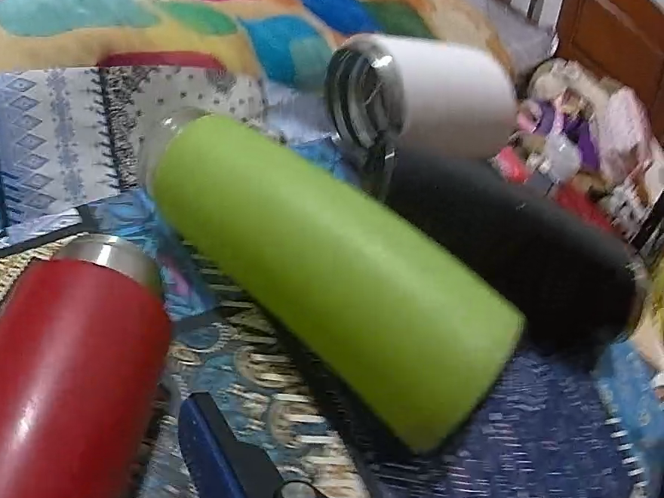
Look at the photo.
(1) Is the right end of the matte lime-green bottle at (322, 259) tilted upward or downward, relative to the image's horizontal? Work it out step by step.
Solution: Ends: right (476, 406); left (147, 132)
Result: down
